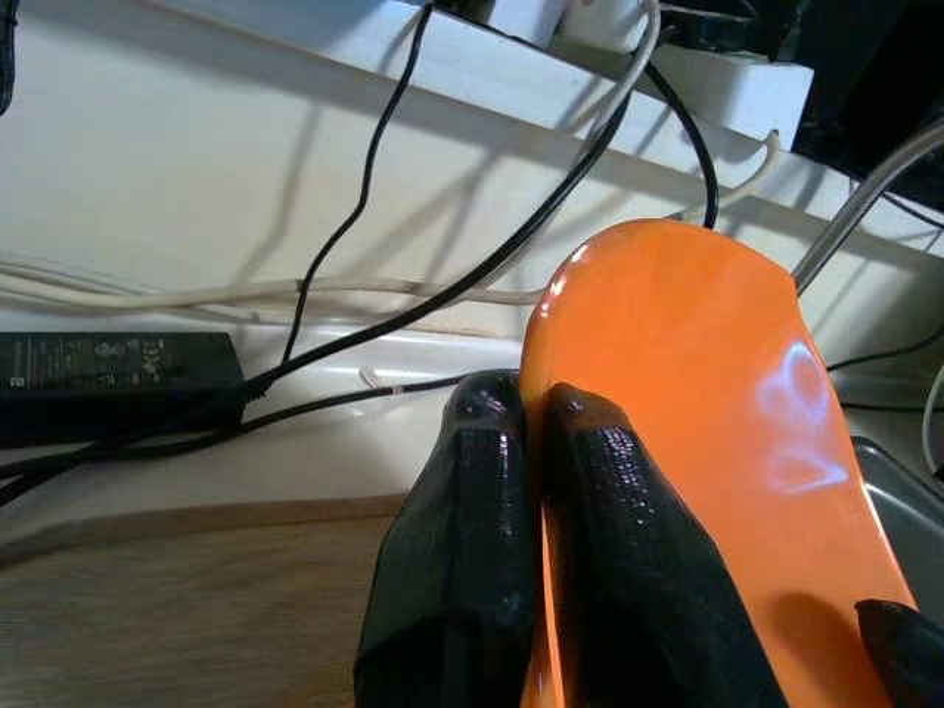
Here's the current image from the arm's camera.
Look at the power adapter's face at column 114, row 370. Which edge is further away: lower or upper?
Upper.
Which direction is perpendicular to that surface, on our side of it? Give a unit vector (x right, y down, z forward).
[0.37, -0.74, -0.56]
